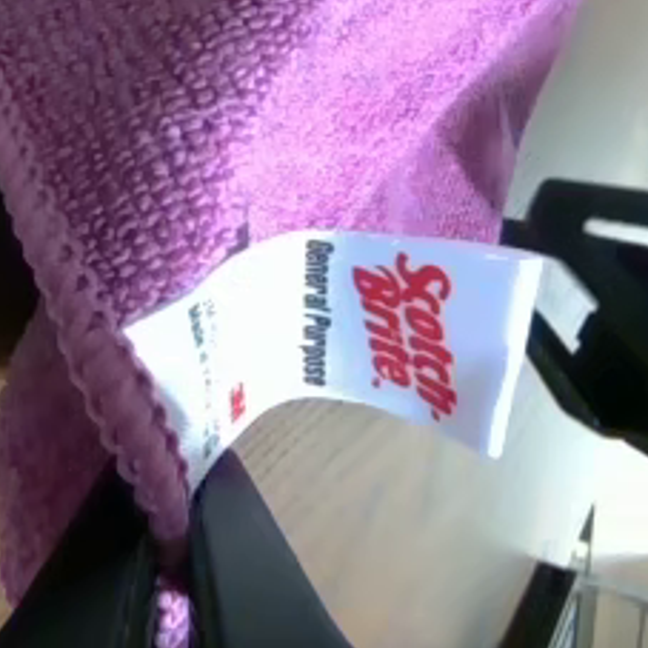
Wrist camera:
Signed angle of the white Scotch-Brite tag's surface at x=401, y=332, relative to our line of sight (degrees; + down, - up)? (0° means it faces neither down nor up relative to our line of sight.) 39
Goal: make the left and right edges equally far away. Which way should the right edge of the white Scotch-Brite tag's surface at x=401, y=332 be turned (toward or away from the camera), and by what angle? Turn it 4 degrees away from the camera.
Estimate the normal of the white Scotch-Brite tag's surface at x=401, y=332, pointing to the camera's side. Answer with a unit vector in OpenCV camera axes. [-0.11, 0.63, -0.77]
